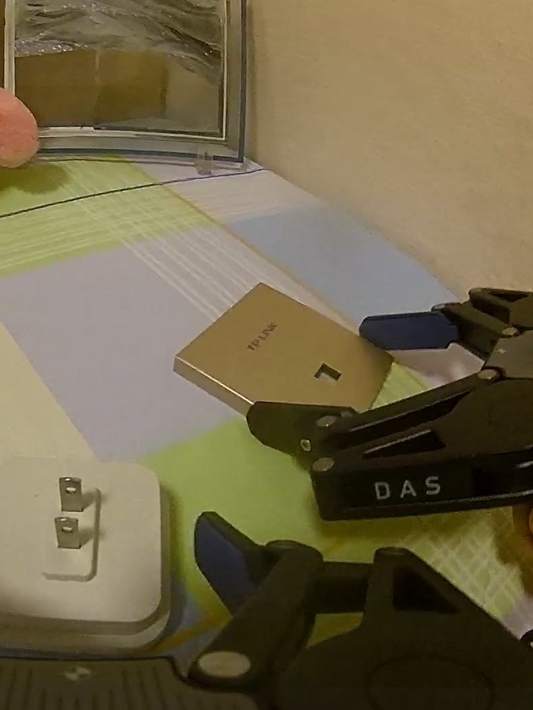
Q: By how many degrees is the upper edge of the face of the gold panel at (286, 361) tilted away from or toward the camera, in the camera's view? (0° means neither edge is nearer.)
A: 47 degrees away from the camera
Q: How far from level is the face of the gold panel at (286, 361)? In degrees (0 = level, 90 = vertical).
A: 1 degree
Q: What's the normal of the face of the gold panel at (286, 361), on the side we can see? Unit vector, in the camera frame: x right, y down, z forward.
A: x=0.26, y=-0.71, z=-0.65
